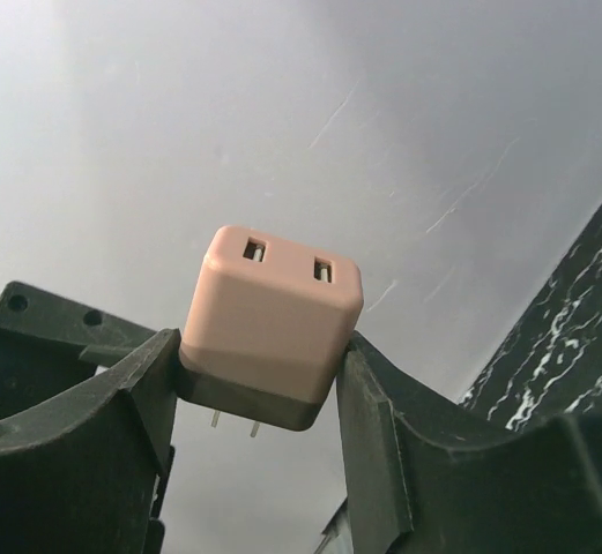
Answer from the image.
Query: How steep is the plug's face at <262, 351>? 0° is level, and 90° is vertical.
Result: 89°
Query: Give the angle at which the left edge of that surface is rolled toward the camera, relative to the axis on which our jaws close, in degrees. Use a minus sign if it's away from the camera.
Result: -3
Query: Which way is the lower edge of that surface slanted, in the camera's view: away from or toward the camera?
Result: away from the camera
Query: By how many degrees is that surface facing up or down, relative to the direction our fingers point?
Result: up by 25°
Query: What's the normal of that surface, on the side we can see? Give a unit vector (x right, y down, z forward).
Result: (0.00, 0.41, -0.91)
